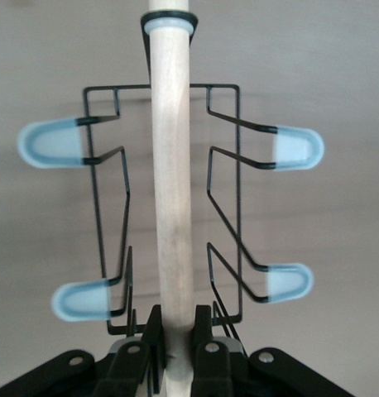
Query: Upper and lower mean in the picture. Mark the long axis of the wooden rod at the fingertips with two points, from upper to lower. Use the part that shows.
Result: (169, 26) and (179, 396)
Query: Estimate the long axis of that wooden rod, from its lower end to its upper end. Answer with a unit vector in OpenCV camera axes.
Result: [-0.02, -0.98, -0.18]
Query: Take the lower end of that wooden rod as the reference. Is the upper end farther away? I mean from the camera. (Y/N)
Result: N
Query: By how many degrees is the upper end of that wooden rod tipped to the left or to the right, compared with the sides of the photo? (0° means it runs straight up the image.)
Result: Left by 2 degrees
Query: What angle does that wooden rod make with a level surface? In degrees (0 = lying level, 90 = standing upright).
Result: 7 degrees
